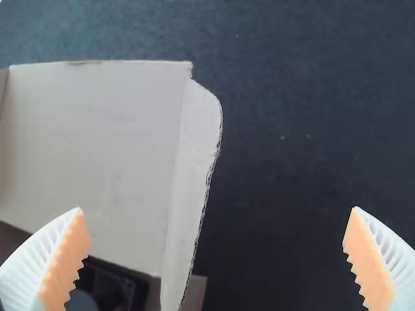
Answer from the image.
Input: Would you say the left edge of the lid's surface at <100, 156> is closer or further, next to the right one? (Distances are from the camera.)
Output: further
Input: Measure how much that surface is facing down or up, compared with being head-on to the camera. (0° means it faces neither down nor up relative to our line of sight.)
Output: 9 degrees up
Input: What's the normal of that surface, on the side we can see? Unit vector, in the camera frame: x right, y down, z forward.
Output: (-0.22, -0.13, -0.97)
